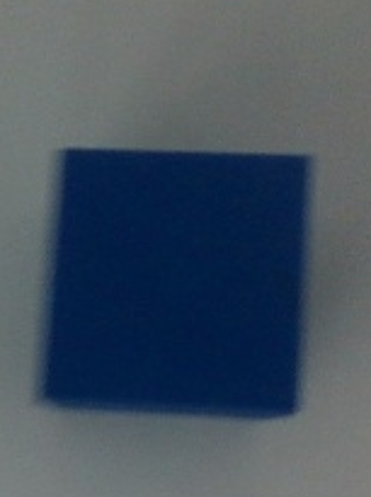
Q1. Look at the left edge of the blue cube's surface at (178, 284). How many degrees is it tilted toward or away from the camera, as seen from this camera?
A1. toward the camera by 4 degrees

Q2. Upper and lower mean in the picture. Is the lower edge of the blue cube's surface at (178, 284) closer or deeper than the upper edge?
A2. closer

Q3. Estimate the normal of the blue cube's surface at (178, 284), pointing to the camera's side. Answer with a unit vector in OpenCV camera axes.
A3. x=0.08, y=-0.20, z=-0.98

